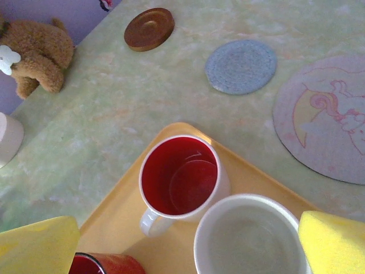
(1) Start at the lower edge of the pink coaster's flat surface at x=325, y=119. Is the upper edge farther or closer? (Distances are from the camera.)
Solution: Farther.
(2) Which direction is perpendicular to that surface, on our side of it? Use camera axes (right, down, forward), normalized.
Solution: x=-0.32, y=-0.41, z=-0.86
